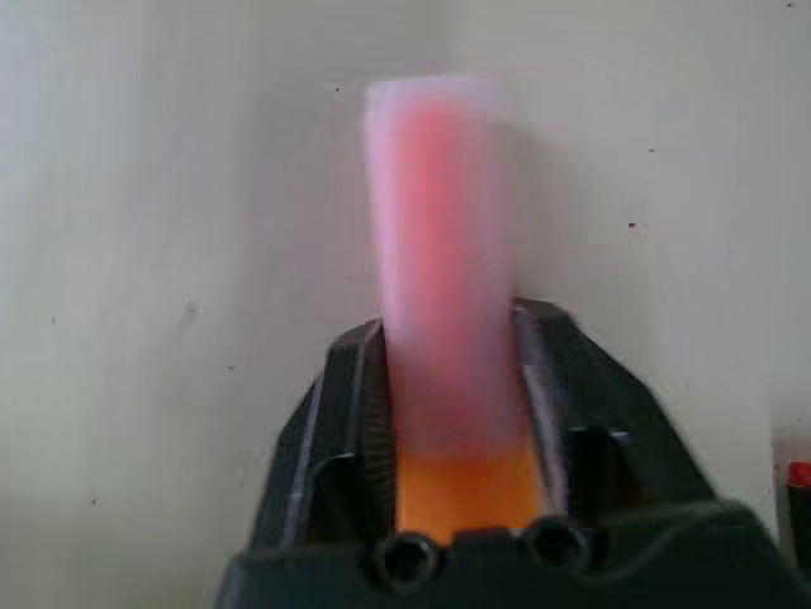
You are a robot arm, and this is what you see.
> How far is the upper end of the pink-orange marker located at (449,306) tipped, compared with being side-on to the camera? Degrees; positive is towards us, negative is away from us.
-5
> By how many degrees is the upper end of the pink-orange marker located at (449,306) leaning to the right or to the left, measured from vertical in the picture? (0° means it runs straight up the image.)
Left by 6 degrees.
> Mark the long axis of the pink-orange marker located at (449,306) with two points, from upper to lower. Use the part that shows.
(423,77) and (475,539)
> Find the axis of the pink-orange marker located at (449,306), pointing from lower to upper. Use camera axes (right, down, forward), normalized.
x=-0.10, y=-0.99, z=0.09
